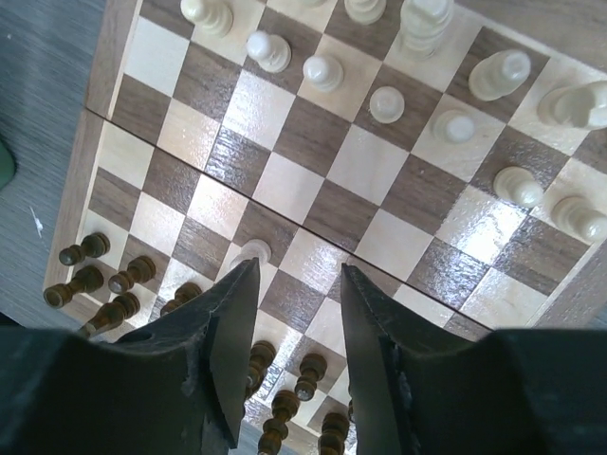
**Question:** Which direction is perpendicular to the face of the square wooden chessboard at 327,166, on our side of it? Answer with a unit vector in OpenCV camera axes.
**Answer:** x=-0.24, y=0.27, z=-0.93

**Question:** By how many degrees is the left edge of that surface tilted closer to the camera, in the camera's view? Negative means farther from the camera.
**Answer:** -10

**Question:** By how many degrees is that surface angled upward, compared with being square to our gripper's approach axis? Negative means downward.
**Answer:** 34

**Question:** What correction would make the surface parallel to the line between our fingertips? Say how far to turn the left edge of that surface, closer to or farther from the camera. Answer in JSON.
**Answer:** {"turn": "closer", "degrees": 14}

